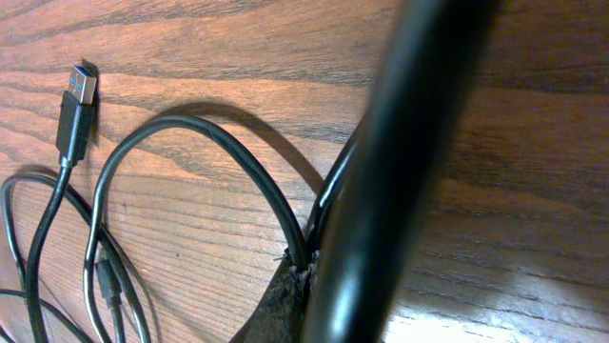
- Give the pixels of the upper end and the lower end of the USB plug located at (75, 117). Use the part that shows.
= (82, 67) and (69, 166)
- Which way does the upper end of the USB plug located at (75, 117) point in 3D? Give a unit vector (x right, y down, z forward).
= x=0.41, y=-0.83, z=-0.38
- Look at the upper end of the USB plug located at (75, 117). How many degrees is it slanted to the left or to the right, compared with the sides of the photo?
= 8 degrees to the right
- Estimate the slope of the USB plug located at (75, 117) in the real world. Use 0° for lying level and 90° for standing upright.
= 7 degrees
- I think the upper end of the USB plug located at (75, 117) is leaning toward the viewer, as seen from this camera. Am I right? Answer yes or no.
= yes
